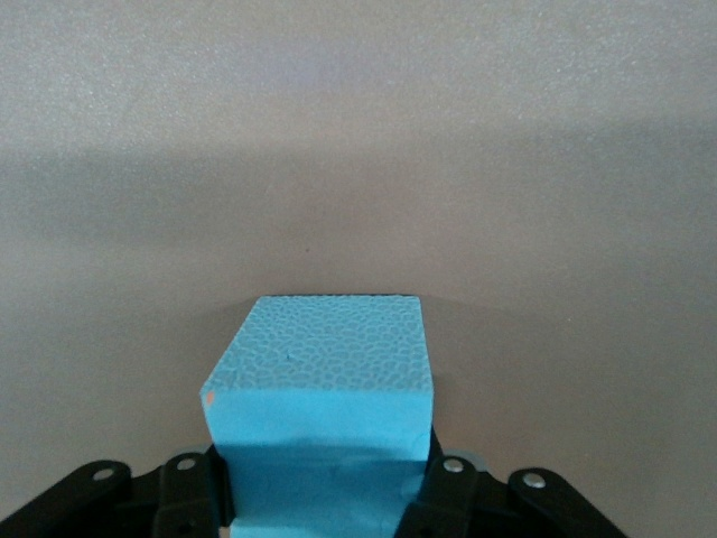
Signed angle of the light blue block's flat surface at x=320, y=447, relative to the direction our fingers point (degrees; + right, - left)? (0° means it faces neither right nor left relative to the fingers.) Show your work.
Normal (right, down, forward): (-0.07, 0.31, -0.95)
Fingers: (0.01, -0.08, 1.00)
Result: -4
